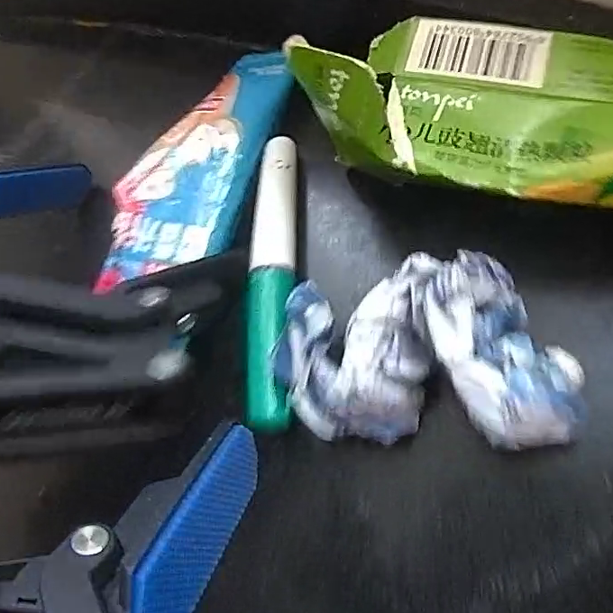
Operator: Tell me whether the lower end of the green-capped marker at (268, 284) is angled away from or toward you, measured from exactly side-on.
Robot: toward
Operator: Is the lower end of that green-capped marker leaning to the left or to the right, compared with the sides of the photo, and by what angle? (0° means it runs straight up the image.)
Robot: left by 5 deg
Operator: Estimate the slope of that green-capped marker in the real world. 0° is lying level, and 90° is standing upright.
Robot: 0 deg
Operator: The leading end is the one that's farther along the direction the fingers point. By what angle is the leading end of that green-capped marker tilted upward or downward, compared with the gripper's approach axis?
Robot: up by 51 deg
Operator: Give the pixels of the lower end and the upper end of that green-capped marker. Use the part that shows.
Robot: (260, 432) and (285, 136)
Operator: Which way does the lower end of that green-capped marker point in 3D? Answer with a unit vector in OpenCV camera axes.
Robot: x=-0.05, y=0.93, z=-0.36
